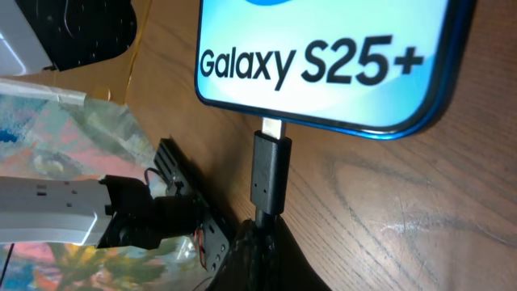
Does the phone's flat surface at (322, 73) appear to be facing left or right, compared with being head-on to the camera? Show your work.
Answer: Normal (right, down, forward): [-0.72, 0.05, -0.69]
Result: left
